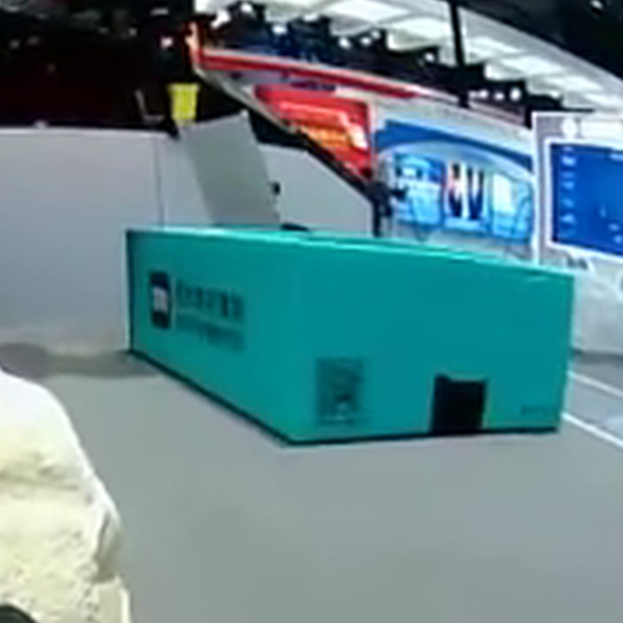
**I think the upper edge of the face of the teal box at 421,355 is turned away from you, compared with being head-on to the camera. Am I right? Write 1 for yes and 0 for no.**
0

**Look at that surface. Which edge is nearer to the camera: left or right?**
left

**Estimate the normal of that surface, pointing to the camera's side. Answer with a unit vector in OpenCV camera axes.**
[0.53, 0.13, -0.84]

